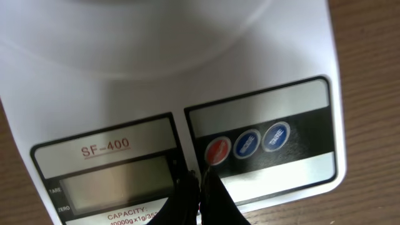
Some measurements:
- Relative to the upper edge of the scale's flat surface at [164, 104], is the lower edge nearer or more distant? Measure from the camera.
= More distant
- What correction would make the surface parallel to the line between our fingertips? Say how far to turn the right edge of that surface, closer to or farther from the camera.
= Turn it 3° closer to the camera
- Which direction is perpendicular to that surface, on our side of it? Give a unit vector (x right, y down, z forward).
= [0.04, 0.19, -0.98]
